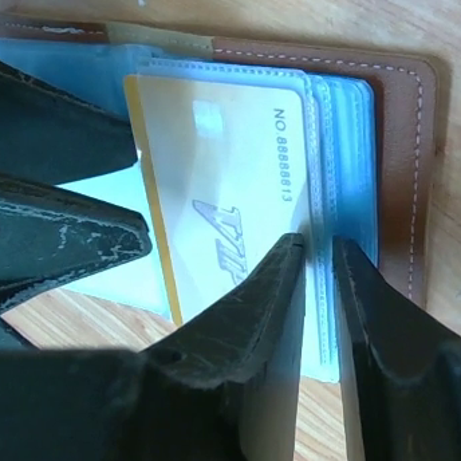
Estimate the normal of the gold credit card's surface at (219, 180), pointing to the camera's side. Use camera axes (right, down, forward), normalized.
(-0.54, 0.46, -0.71)
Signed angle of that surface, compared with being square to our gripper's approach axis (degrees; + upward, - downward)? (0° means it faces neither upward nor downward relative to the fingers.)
25
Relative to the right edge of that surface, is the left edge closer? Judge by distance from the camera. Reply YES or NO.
NO
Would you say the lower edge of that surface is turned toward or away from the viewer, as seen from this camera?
away
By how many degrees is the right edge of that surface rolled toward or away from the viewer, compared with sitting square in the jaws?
toward by 24 degrees
